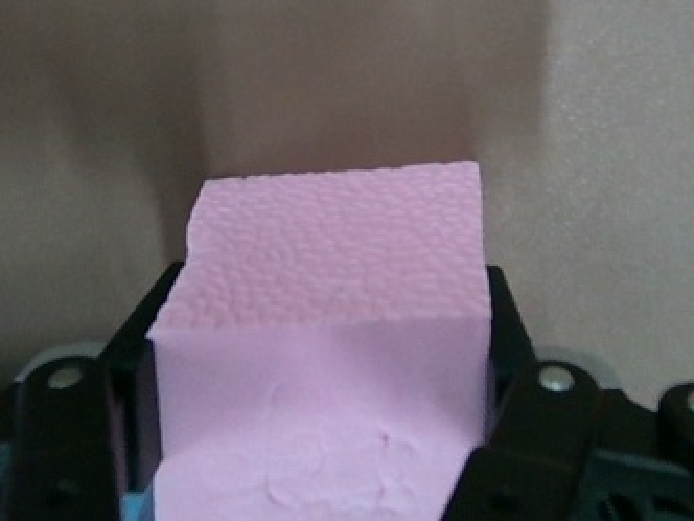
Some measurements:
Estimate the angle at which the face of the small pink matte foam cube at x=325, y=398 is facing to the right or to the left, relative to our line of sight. 0°
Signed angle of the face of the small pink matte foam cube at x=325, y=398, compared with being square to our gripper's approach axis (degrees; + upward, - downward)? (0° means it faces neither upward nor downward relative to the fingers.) -3
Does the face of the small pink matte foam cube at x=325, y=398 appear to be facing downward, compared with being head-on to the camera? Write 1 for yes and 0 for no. 1
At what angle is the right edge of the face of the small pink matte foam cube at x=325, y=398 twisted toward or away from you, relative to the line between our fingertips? 4° away from me
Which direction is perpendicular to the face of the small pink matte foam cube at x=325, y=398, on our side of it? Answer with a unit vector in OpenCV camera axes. [0.02, 0.40, -0.92]
